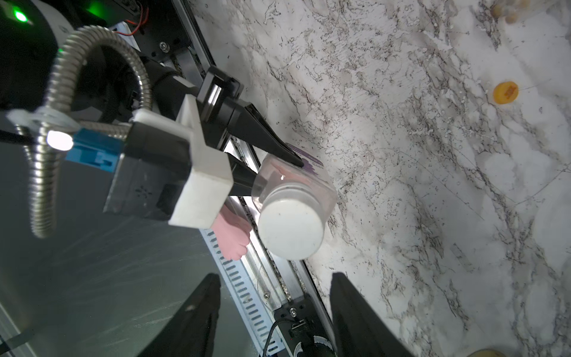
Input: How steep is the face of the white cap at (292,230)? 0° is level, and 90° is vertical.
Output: 10°
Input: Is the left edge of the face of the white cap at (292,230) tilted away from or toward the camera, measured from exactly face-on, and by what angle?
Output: 0°
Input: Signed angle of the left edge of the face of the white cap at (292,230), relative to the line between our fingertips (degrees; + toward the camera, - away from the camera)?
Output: -3
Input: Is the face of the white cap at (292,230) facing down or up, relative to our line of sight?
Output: down
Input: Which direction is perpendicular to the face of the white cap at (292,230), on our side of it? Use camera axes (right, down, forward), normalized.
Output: x=-0.03, y=0.32, z=-0.95
